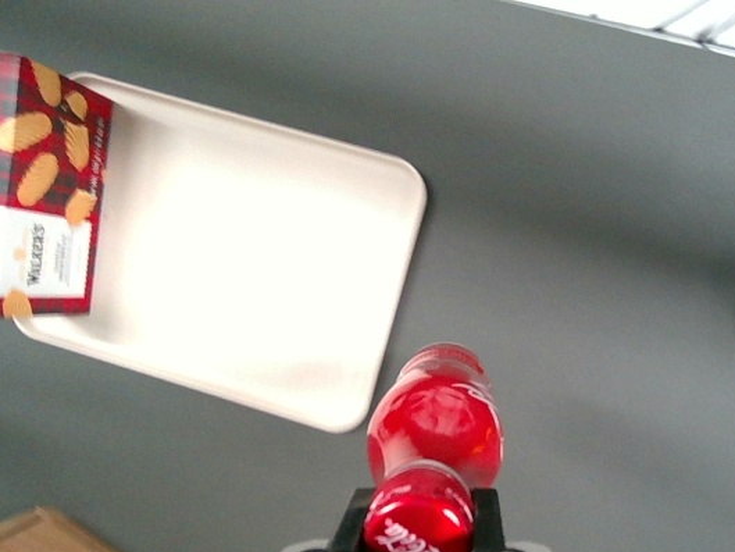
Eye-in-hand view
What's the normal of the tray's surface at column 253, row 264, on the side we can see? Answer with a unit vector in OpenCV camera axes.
[-0.21, -0.03, -0.98]
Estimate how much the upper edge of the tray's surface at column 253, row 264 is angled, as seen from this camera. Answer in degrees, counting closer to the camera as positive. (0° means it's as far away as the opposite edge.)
-3
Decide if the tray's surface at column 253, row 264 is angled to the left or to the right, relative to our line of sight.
left
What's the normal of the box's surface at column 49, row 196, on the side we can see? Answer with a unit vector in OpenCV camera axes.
[0.96, 0.18, -0.20]
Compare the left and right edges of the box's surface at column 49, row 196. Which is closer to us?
left
